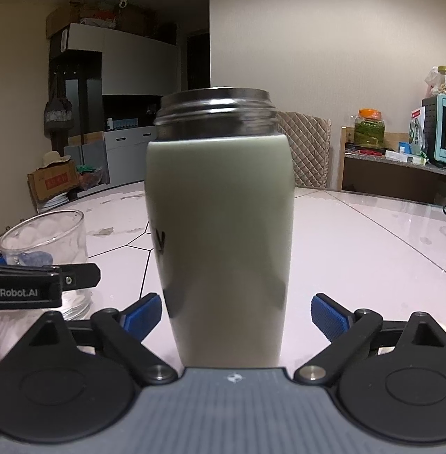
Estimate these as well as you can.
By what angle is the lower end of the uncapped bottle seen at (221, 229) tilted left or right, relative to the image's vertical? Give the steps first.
Ends: lower (231, 370); upper (213, 87)
Result: right by 4 degrees
